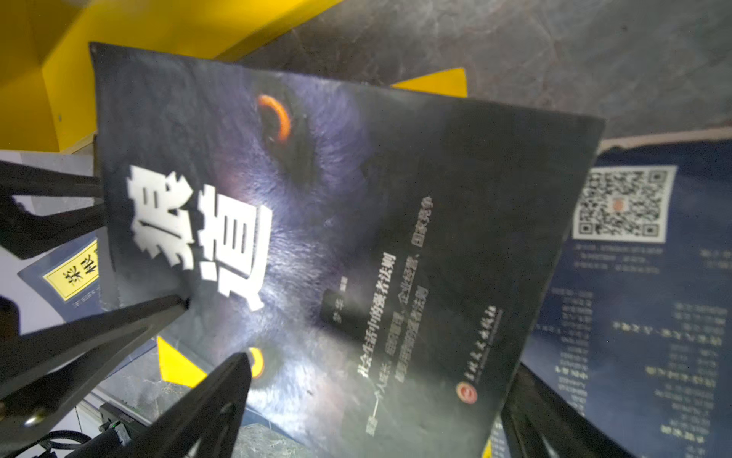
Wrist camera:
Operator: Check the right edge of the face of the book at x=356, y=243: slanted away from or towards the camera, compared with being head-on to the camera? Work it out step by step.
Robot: Normal (right, down, forward): (-0.41, 0.18, -0.90)
Result: towards the camera
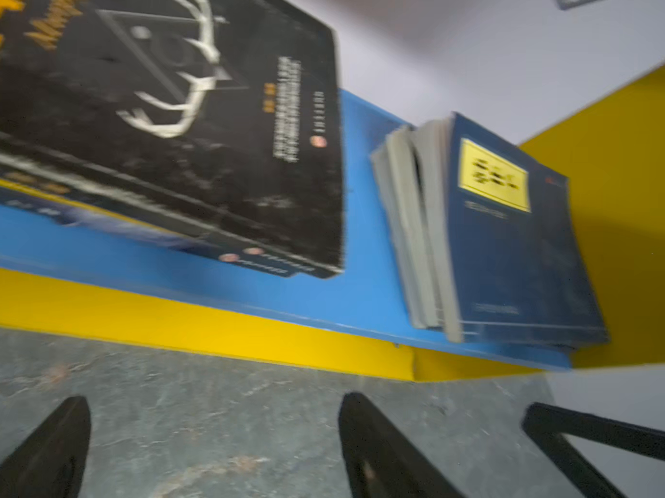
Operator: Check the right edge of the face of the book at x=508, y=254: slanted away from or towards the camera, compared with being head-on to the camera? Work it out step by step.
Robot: Normal (right, down, forward): (0.70, -0.16, -0.69)
Result: away from the camera
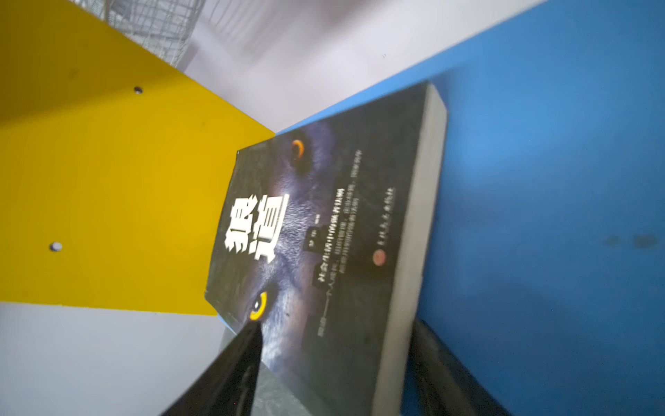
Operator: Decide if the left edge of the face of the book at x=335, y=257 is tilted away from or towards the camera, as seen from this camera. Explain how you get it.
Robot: Normal (right, down, forward): (-0.69, -0.27, -0.68)
Result: away from the camera
